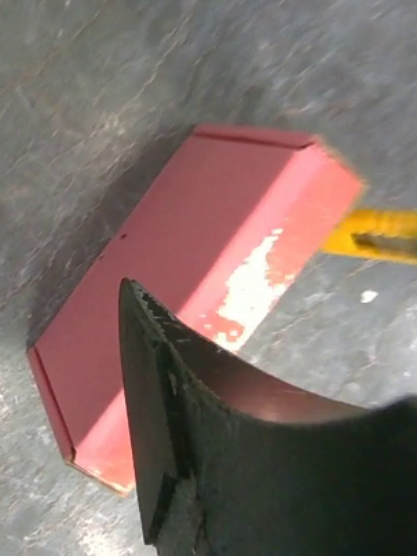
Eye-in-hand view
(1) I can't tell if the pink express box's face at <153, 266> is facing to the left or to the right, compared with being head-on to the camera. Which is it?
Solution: to the left
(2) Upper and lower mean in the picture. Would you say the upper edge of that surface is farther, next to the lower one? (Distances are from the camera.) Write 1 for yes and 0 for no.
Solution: 1
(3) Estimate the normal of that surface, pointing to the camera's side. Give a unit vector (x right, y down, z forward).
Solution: x=-0.67, y=-0.51, z=-0.54
